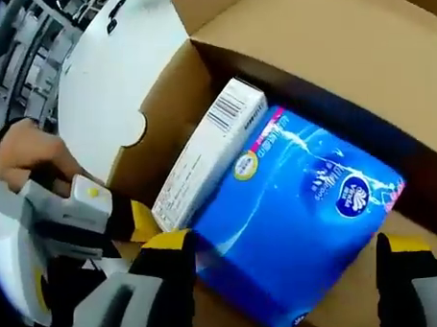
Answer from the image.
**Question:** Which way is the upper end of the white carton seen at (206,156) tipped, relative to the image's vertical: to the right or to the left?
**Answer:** right

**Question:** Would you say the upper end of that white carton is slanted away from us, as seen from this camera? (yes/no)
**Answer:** no

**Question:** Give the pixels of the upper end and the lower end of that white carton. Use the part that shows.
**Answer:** (256,86) and (161,229)

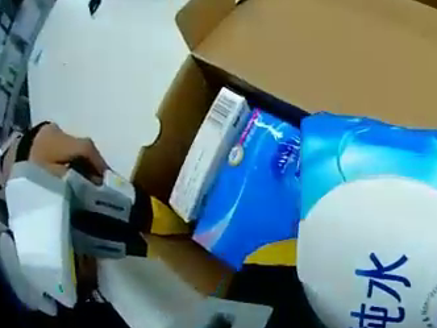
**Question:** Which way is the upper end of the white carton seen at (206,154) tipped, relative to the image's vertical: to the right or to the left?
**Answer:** right

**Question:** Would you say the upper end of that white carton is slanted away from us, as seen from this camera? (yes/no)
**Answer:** no

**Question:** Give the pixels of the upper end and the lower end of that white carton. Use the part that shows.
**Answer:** (239,95) and (178,216)

